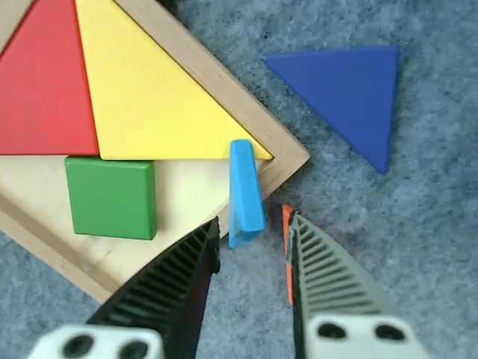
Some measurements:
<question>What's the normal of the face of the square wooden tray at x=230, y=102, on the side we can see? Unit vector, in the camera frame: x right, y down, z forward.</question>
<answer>x=-0.08, y=0.33, z=-0.94</answer>
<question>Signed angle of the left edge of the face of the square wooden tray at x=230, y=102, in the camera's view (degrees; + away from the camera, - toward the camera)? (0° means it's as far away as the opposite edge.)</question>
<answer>6</answer>
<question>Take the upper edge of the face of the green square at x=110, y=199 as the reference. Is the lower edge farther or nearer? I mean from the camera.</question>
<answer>Farther</answer>
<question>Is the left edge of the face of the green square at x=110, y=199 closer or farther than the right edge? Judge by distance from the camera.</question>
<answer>Farther</answer>
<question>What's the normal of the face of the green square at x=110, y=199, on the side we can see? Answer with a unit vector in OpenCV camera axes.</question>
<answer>x=-0.08, y=0.34, z=-0.94</answer>
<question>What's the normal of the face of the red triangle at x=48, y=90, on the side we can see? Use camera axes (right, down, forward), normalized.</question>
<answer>x=-0.10, y=0.35, z=-0.93</answer>
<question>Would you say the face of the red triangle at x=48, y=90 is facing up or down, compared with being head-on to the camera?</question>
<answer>Down</answer>
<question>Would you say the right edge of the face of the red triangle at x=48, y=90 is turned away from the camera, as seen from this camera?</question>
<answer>No</answer>
